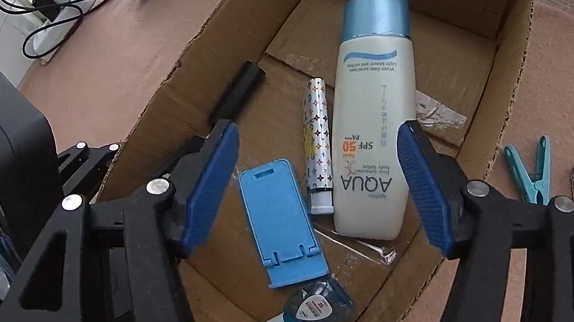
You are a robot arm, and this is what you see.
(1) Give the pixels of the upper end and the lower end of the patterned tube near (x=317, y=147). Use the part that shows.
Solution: (x=313, y=78) and (x=320, y=215)
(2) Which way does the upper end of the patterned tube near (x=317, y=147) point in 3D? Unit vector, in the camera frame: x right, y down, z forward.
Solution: x=-0.01, y=-0.97, z=0.25
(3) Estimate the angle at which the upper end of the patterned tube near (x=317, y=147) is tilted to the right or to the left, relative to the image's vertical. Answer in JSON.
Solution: {"direction": "left", "degrees": 3}
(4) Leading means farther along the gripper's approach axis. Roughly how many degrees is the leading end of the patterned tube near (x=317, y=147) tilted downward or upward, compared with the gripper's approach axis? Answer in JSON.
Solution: {"direction": "up", "degrees": 40}
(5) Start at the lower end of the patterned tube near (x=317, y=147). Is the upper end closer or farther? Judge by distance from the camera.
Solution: farther
